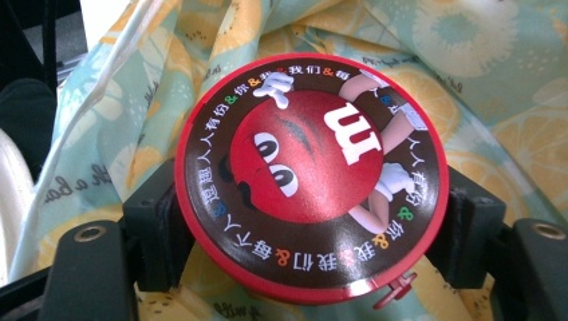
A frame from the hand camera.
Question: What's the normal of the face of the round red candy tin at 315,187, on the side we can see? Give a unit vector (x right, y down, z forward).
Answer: (0.03, -0.42, -0.91)

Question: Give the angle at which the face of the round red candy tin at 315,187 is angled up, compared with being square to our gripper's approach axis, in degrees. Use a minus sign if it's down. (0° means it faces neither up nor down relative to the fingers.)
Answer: 43

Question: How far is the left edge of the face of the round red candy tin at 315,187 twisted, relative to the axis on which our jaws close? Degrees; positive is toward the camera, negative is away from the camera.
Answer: 1

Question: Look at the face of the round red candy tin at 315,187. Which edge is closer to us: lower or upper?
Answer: the lower edge

